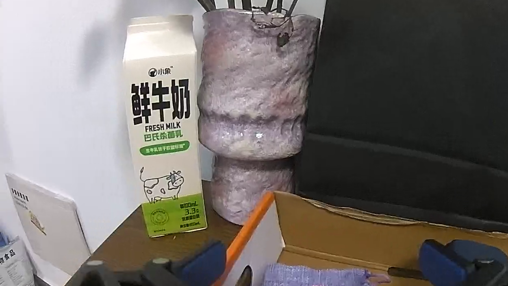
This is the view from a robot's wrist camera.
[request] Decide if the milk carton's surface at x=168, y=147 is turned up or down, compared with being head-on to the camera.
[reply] Down
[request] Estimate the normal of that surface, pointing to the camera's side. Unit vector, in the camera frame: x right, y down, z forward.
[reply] (0.30, 0.35, -0.89)
